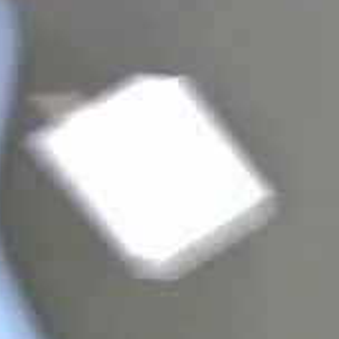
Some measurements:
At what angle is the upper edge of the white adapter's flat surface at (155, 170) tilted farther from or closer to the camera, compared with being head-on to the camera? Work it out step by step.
Normal (right, down, forward): (-0.06, -0.37, -0.93)
Result: farther from the camera by 22 degrees
